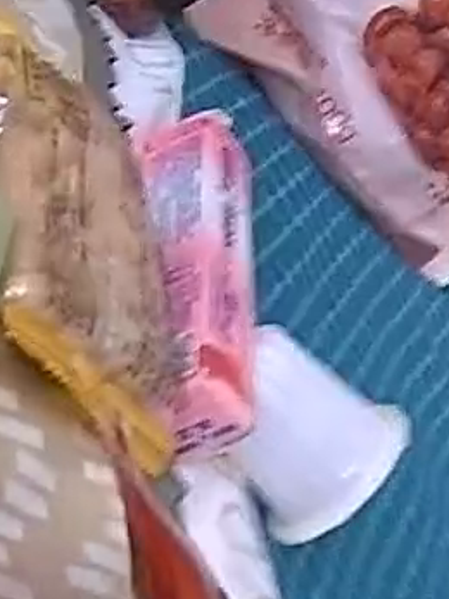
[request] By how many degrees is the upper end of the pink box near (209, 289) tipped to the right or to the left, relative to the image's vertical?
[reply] 4° left.
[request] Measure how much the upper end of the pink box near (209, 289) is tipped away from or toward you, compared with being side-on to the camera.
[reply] 52° away.
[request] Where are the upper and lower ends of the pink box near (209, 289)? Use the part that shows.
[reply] (197, 112) and (223, 466)
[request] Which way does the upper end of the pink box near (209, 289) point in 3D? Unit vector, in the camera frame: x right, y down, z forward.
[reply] x=-0.06, y=-0.64, z=0.76
